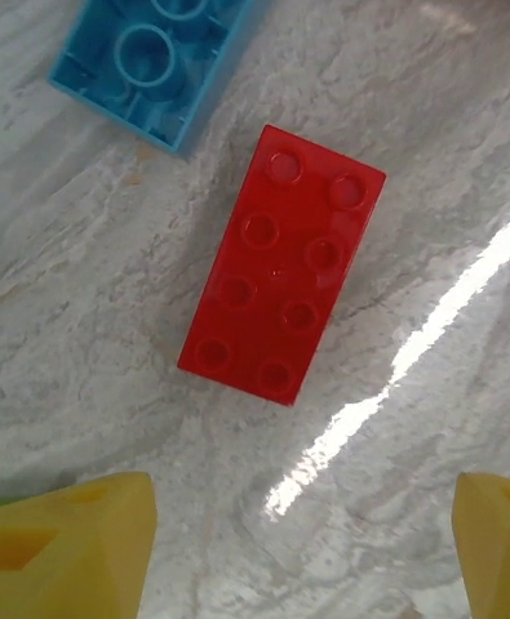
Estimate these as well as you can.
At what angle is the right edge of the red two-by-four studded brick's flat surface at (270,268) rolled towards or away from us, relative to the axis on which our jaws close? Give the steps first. Normal (right, down, forward): (0.01, 0.17, -0.99)
Line between the fingertips: (1.00, 0.00, -0.10)
Result: 6 deg away from us
